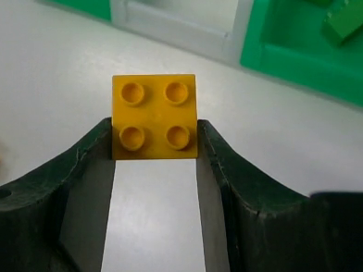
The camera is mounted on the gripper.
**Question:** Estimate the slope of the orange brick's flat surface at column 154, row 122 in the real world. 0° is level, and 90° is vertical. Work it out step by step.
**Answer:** Normal (right, down, forward): [0.04, -0.06, -1.00]
Up: [-0.23, 0.01, -0.97]
Result: 16°

